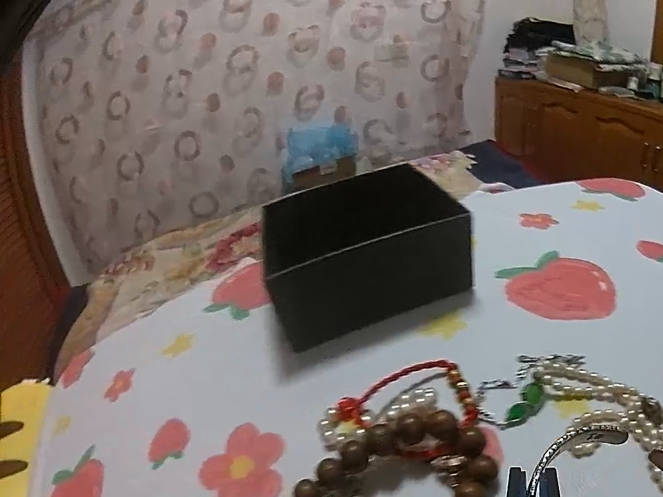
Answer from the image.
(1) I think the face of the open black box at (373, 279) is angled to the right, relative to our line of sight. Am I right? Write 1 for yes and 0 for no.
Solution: 1
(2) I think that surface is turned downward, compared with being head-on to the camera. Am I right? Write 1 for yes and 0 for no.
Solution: 1
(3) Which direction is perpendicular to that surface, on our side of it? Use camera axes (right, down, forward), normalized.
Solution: x=0.18, y=0.42, z=-0.89
